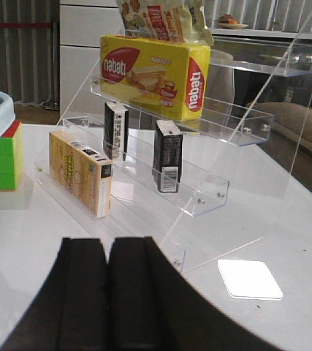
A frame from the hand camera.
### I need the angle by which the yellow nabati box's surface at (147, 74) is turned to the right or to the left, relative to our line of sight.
50 degrees left

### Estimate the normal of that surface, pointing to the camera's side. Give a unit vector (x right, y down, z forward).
x=-0.75, y=0.23, z=-0.62

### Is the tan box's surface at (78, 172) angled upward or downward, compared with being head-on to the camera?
Down

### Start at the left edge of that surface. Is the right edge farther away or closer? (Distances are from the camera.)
Closer

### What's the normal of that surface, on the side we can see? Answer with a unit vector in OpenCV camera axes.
x=-0.76, y=0.20, z=-0.62

